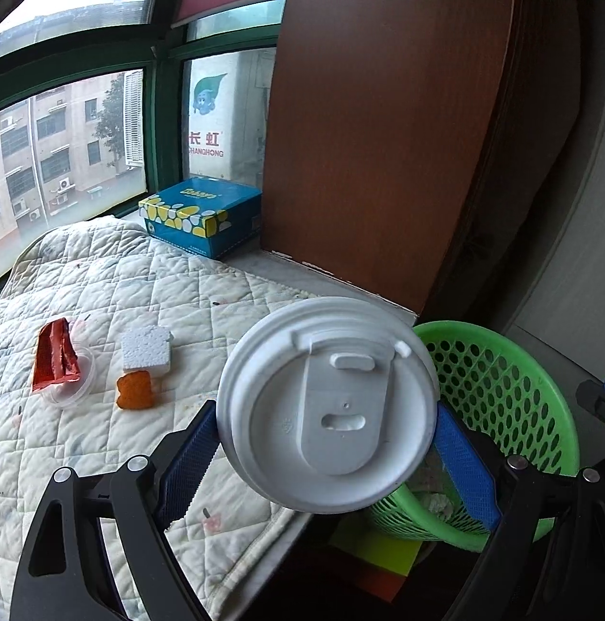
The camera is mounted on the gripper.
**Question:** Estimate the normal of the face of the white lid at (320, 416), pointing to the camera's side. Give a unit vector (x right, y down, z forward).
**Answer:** (0.06, 0.03, -1.00)

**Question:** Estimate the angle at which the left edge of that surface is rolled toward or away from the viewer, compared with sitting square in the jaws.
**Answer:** 7° toward the viewer

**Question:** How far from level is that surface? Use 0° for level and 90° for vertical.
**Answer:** 49°

